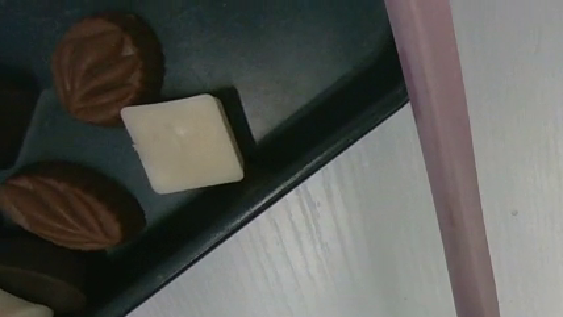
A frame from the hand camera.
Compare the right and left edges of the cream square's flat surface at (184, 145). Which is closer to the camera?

the right edge

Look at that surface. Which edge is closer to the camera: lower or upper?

the upper edge

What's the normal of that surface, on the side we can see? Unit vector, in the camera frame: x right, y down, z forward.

[-0.14, 0.17, -0.98]

